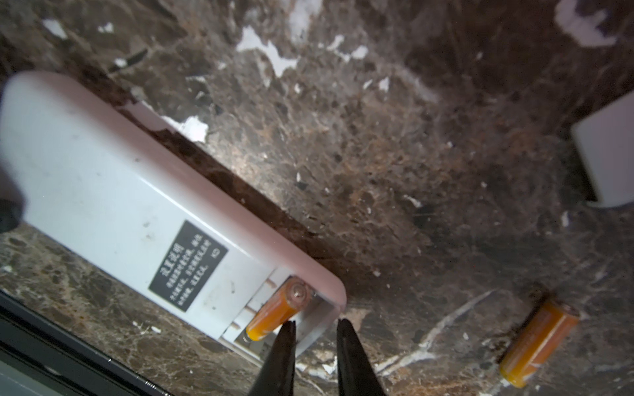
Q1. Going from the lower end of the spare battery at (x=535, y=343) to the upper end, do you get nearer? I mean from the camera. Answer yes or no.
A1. yes

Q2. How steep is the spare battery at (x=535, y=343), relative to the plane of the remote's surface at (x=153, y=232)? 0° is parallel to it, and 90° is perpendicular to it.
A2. 0°

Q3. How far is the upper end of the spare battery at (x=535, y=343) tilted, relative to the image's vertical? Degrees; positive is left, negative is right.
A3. -37

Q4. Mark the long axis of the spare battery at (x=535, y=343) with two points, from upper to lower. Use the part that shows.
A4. (x=565, y=304) and (x=506, y=381)

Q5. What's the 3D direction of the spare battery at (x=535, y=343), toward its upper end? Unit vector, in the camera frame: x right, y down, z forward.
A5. [0.21, -0.92, -0.33]

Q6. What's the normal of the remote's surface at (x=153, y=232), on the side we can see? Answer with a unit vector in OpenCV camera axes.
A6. [-0.05, 0.32, -0.95]

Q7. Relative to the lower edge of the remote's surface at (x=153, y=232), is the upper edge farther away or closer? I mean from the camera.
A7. closer

